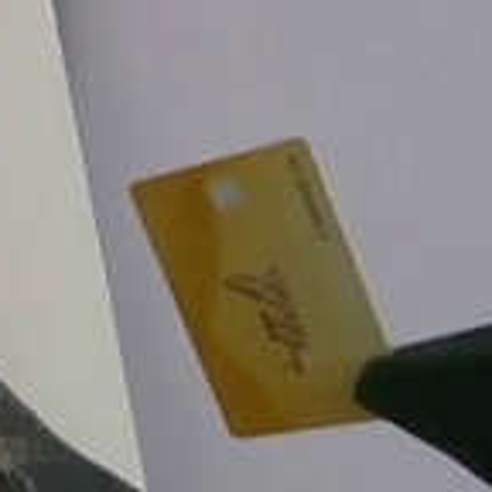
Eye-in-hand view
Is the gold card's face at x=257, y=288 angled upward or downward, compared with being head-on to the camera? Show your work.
Normal (right, down, forward): [-0.22, 0.31, -0.92]
Result: down

